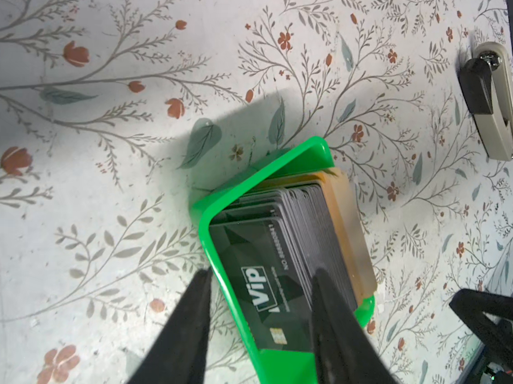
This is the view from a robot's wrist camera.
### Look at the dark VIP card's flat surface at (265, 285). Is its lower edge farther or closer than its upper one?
Farther.

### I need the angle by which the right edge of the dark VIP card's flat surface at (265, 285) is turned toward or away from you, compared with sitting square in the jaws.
Toward me by 20°.

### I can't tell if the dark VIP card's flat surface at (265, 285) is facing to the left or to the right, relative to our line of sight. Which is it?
To the left.

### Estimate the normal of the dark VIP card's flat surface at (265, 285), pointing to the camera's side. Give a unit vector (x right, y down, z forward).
[-0.34, 0.50, -0.80]

